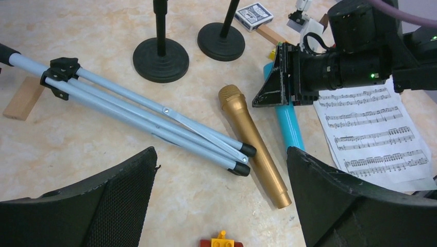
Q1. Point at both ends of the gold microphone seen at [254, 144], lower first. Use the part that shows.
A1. [285, 206] and [225, 86]

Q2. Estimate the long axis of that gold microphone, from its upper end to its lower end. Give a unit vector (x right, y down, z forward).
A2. [0.40, 0.87, -0.28]

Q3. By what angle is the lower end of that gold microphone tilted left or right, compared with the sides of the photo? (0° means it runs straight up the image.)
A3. 26 degrees right

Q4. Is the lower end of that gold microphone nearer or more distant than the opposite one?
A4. Nearer

